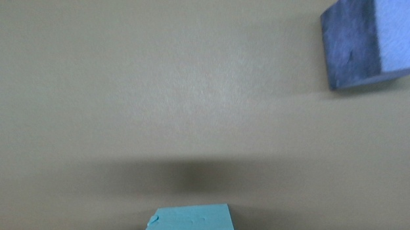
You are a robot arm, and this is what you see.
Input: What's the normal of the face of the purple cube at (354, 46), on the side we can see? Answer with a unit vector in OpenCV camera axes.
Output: x=-0.98, y=0.20, z=-0.06
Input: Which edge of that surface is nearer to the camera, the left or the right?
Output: Right
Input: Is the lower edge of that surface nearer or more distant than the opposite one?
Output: More distant
